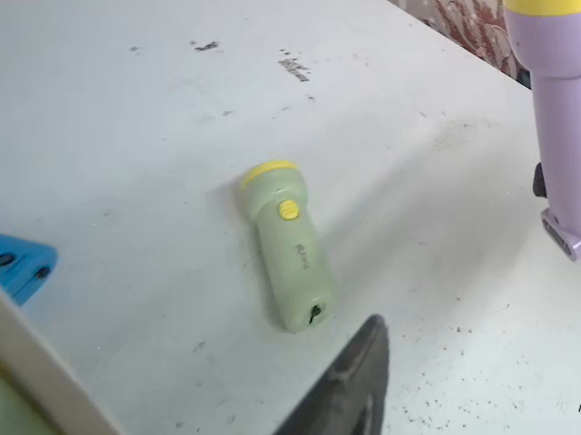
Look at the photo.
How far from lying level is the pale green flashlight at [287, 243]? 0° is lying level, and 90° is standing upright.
4°
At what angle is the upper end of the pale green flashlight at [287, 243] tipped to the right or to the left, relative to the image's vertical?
left by 18°
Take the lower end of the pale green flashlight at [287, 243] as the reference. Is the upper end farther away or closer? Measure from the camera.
farther away
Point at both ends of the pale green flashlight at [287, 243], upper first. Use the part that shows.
[262, 163] and [314, 326]
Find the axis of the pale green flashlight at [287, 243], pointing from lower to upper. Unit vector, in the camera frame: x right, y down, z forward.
x=-0.29, y=-0.79, z=0.54
